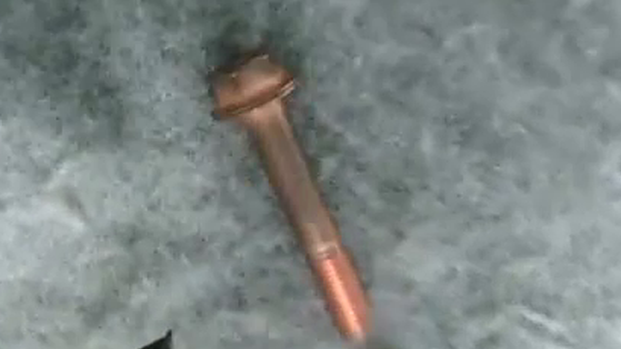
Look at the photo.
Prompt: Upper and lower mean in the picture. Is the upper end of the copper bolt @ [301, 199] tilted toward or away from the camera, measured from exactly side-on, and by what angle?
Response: toward by 20 degrees

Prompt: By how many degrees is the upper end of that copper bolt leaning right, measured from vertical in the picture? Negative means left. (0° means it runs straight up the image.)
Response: -25

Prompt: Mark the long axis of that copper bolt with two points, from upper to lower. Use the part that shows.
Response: [237, 60] and [364, 338]

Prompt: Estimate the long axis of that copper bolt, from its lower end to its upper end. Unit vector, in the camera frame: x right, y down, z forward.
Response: x=-0.39, y=-0.87, z=-0.29

